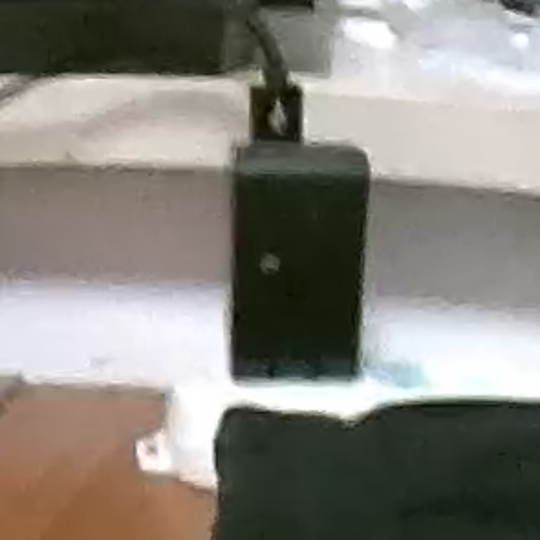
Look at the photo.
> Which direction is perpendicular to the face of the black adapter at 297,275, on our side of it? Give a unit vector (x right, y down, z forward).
x=0.06, y=0.21, z=-0.98
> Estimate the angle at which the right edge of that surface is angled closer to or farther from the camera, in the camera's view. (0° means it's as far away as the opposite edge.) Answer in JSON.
{"direction": "farther", "degrees": 5}
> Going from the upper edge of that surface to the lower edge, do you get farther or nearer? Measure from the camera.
farther
